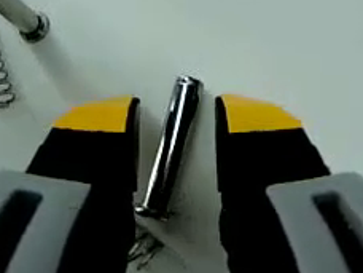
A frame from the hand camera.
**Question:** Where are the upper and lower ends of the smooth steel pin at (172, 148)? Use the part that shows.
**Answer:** (190, 77) and (152, 218)

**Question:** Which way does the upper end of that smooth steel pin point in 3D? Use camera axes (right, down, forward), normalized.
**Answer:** x=0.24, y=-0.97, z=0.05

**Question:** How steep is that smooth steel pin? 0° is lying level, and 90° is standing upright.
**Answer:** 1 degree

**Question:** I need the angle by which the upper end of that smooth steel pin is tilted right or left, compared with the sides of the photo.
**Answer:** Right by 15 degrees

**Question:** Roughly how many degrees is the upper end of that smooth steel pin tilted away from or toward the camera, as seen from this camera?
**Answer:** Away by 1 degree

